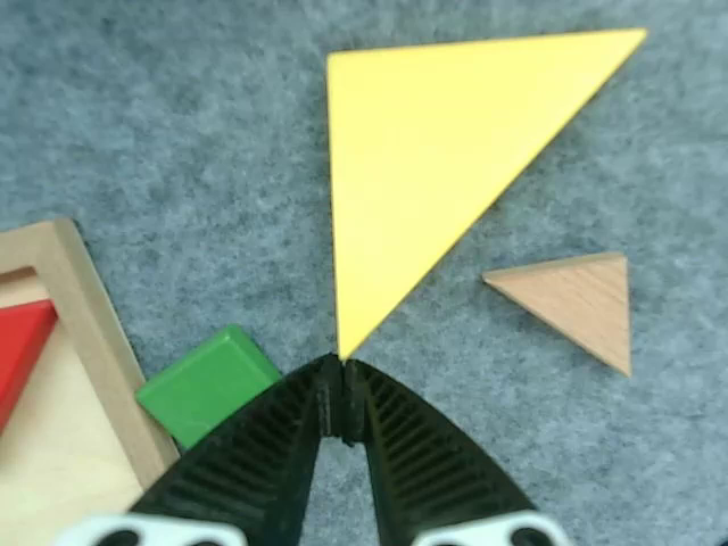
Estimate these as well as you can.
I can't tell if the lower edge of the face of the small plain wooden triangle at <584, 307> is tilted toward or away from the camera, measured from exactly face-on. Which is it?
away
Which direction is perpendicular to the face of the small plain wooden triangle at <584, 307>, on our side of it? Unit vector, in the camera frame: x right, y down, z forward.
[-0.09, 0.32, -0.94]
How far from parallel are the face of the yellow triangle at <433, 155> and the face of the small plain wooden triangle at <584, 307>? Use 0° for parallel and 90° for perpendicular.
7°
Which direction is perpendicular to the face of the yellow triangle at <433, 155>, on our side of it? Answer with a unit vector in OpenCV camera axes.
[-0.08, 0.20, -0.98]
